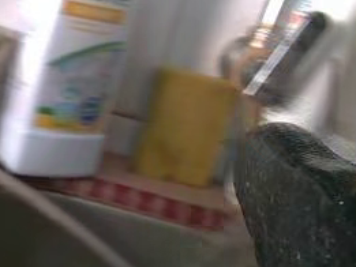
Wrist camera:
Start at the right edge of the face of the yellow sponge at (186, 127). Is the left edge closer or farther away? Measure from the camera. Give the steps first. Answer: Normal (right, down, forward): x=0.17, y=0.28, z=-0.94
Result: Closer.
